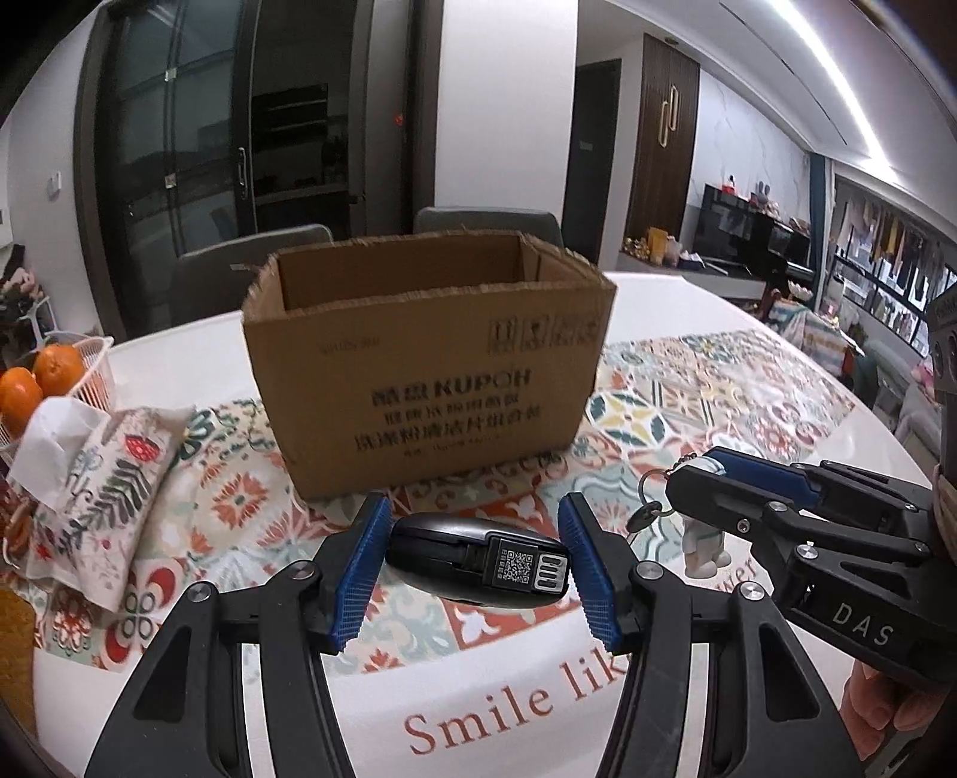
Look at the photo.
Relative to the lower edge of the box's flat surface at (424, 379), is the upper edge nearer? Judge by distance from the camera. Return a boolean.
true

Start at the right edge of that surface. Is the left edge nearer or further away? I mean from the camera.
nearer

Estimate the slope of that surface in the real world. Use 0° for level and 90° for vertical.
89 degrees

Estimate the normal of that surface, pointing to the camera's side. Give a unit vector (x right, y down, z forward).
x=0.32, y=0.58, z=-0.75

